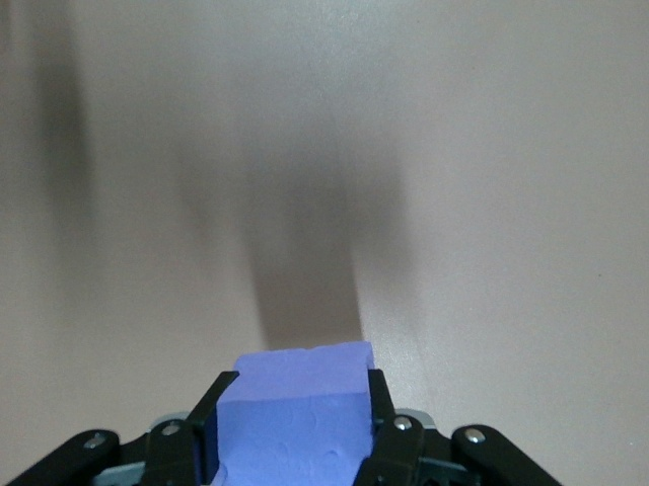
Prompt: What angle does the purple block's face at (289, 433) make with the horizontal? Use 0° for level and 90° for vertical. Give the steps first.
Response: Normal (right, down, forward): [-0.10, -0.14, -0.99]
Up: [-0.06, -0.02, -1.00]
Result: 7 degrees

